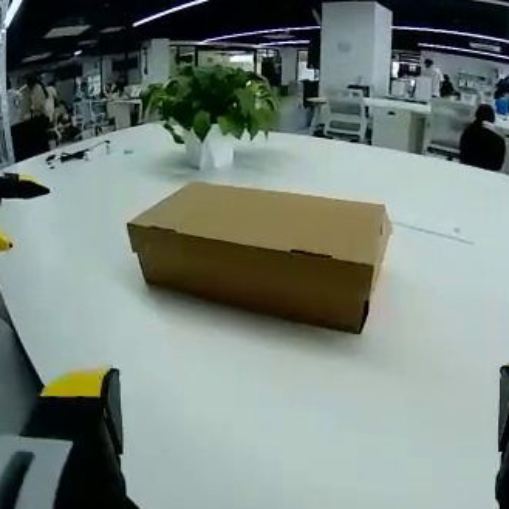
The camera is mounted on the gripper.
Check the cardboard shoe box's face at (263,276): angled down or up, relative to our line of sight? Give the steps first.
Normal (right, down, forward): [-0.40, 0.52, -0.75]
Result: down
